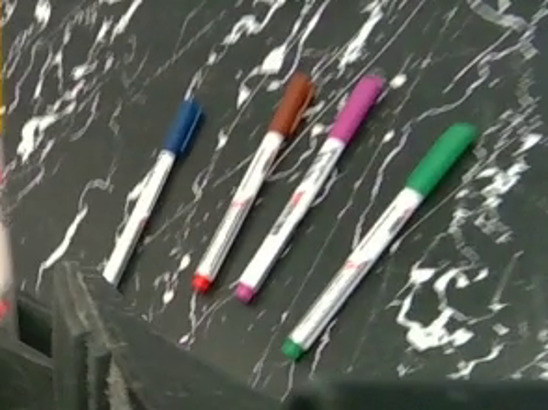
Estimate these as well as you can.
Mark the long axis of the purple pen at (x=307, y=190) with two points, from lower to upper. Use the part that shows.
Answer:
(x=240, y=299) and (x=377, y=74)
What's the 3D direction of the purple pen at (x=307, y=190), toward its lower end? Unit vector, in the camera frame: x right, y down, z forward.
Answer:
[-0.48, 0.83, -0.28]
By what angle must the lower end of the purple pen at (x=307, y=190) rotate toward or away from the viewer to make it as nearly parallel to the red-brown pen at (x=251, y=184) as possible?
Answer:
turn it toward the viewer by 2°
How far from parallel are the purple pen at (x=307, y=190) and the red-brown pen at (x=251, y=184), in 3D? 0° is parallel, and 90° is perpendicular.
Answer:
5°
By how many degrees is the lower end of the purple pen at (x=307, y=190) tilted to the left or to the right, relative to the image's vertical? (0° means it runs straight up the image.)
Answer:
to the left by 31°
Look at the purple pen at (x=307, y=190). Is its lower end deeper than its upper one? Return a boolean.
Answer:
false
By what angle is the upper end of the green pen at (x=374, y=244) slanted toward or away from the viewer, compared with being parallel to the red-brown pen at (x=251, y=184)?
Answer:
toward the viewer by 7°
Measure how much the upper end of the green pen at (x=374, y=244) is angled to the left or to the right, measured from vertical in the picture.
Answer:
to the right by 38°
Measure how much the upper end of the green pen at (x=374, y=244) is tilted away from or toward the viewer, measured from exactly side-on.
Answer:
away from the viewer by 13°
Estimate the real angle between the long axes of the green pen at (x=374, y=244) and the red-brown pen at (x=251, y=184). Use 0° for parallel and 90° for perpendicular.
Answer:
13°
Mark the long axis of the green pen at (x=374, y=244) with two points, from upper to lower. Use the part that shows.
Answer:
(x=468, y=123) and (x=286, y=356)
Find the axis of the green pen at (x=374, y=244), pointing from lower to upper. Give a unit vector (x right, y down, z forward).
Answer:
[0.59, -0.79, 0.19]
